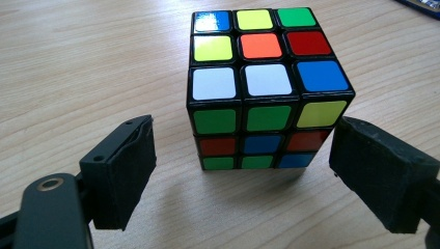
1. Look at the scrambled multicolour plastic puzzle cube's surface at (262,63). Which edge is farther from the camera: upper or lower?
the upper edge
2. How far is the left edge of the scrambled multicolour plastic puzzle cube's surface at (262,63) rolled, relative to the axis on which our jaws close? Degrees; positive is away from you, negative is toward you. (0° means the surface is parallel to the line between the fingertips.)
2
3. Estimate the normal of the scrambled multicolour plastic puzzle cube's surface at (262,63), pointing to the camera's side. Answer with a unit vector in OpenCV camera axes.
[-0.03, -0.52, -0.86]
